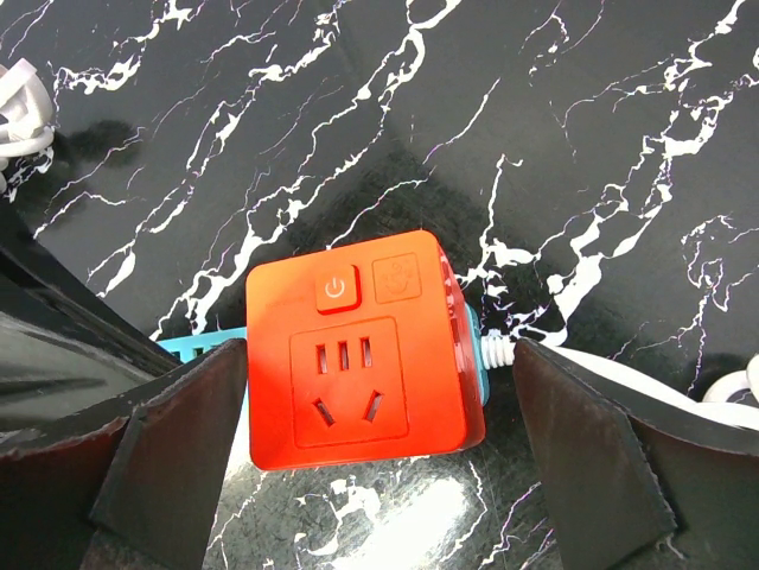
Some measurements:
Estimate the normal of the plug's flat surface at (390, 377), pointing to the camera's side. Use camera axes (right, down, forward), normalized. [-0.27, -0.24, -0.93]
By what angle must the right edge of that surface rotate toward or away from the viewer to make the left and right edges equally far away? Turn it away from the viewer by 14 deg.
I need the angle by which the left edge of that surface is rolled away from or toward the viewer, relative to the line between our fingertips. Away by 15 deg.
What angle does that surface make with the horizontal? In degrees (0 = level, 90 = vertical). 5 deg.
